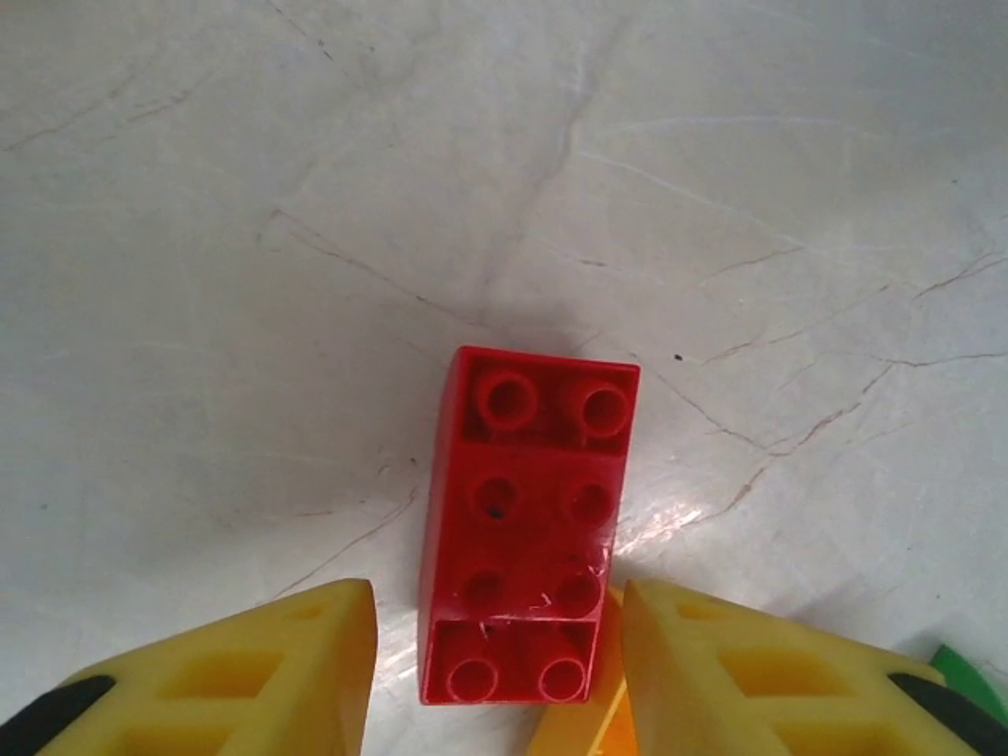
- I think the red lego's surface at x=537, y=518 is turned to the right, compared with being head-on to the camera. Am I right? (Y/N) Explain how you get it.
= Normal (right, down, forward): [0.21, 0.08, -0.98]
Result: Y
